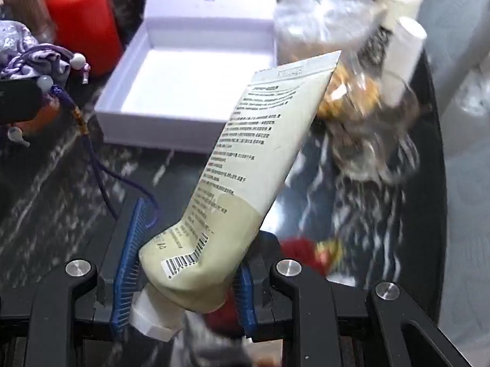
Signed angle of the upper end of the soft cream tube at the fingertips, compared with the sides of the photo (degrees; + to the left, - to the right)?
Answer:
-29
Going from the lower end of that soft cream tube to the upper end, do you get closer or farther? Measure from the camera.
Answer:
farther
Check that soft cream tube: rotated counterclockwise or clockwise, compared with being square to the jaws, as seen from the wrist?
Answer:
clockwise
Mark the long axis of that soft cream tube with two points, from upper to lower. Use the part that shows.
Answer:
310,37 and 145,334
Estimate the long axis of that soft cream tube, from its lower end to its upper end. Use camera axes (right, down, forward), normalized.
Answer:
[0.47, -0.87, 0.15]
